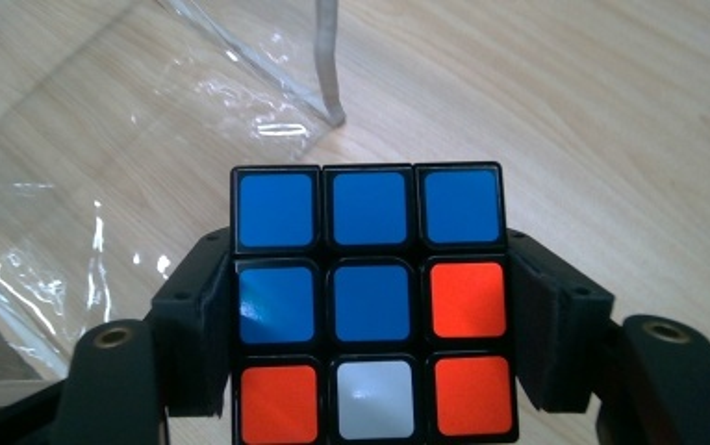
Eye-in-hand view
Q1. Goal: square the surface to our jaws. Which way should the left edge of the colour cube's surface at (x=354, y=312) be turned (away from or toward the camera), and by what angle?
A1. 0°.

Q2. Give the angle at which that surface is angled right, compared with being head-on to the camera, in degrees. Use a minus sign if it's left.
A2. 4

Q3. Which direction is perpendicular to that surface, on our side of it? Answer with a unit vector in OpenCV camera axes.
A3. (0.08, -0.15, -0.99)

